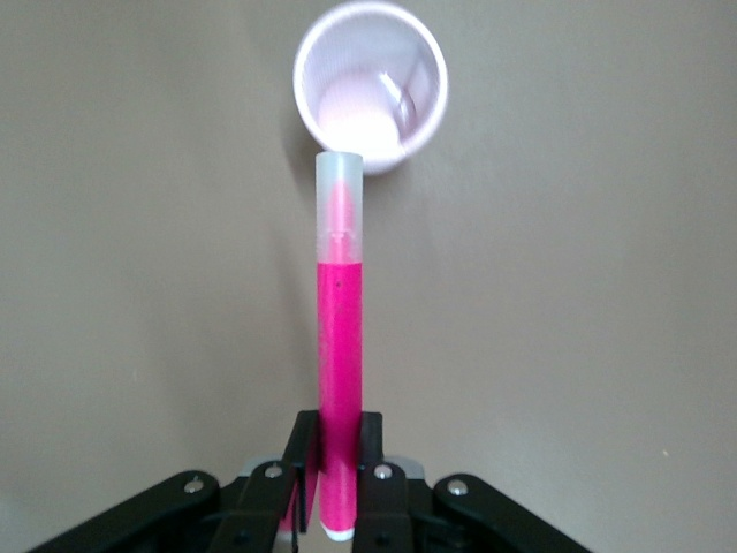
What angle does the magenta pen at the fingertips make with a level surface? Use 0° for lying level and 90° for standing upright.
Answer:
3°
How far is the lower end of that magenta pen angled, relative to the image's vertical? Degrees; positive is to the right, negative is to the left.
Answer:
0
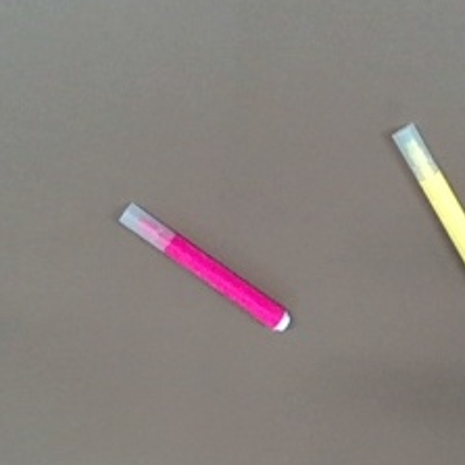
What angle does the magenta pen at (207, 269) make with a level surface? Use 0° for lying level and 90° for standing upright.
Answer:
5°
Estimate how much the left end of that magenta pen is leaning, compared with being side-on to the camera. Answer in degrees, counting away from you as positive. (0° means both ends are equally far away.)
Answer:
1
